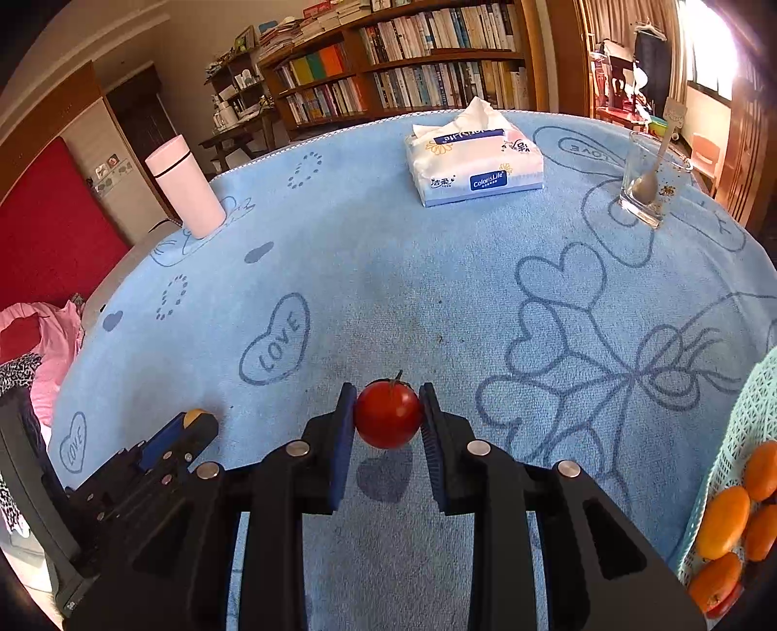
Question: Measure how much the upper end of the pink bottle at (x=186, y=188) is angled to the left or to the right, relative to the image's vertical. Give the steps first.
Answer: Ends: upper (x=162, y=144); lower (x=211, y=231)
Result: 29 degrees left

